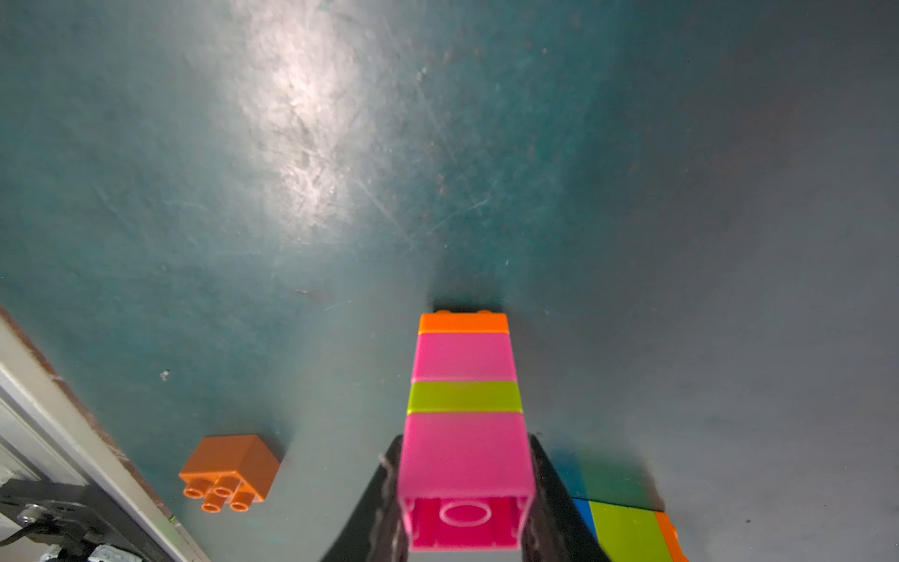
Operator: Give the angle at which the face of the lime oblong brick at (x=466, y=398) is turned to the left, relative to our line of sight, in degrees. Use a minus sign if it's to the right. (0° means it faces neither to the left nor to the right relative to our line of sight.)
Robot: -3
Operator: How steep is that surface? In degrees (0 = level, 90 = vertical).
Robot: 86°
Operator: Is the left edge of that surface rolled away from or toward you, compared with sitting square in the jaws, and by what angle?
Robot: 1° toward
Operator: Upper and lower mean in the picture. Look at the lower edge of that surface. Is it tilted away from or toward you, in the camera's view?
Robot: toward
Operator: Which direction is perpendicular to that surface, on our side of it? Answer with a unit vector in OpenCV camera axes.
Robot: [0.01, -0.85, -0.53]
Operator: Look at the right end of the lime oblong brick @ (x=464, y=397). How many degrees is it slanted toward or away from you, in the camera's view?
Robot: 3° away
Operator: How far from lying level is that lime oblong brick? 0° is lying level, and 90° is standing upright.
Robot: 3°
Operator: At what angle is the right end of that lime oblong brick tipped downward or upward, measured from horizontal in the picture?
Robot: 0°
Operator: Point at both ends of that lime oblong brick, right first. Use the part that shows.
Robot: (x=521, y=397) and (x=408, y=398)
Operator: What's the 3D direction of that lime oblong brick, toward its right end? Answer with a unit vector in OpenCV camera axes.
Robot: [1.00, 0.00, 0.01]
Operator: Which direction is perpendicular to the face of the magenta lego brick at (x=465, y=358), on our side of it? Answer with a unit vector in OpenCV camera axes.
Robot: [0.02, -0.85, -0.53]
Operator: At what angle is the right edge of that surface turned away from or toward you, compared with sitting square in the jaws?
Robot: 2° away
